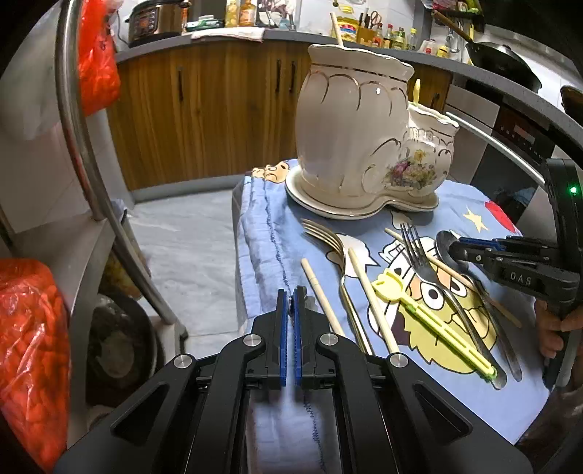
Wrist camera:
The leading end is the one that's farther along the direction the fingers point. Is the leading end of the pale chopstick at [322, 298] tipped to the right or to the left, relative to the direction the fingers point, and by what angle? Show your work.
Ends: upper [302, 258]; lower [341, 338]
Axis, lower to upper (right, down, forward): [-0.33, -0.66, 0.67]
Fingers: [-0.01, -0.25, 0.97]
Result: to the left by 22 degrees

